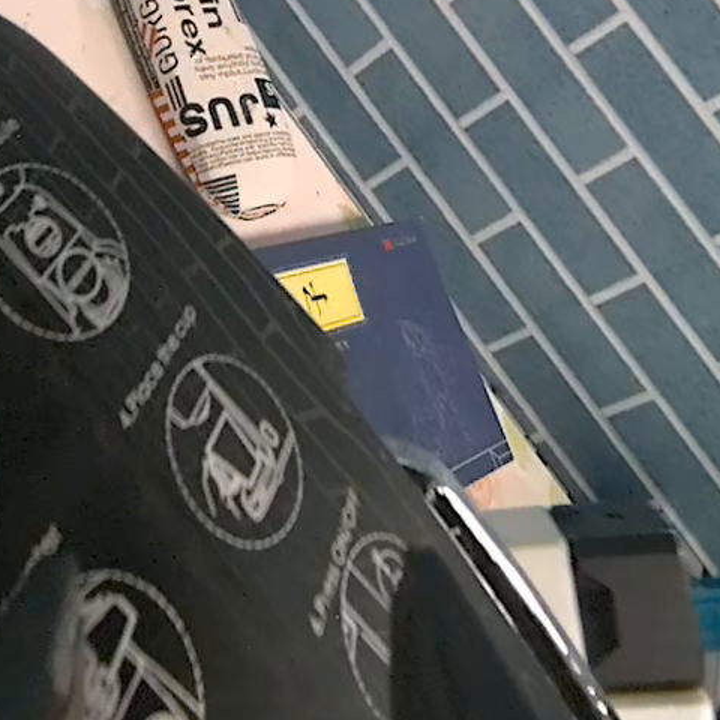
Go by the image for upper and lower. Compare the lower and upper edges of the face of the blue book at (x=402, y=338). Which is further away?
Upper

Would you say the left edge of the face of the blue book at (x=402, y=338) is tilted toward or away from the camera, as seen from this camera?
Toward

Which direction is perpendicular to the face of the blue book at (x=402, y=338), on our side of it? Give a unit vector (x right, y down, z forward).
(0.71, -0.32, -0.63)

